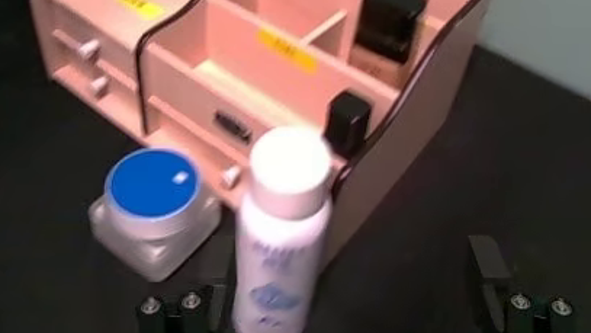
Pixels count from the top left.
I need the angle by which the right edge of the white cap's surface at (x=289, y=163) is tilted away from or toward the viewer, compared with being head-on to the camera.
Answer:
1 degree away
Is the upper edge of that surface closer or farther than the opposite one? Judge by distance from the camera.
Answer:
farther
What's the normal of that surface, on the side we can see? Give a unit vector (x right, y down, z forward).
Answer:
(0.02, -0.55, -0.84)
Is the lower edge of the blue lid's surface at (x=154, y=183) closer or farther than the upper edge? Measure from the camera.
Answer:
closer
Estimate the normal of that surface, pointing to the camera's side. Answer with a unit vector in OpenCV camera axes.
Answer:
(0.07, -0.66, -0.75)
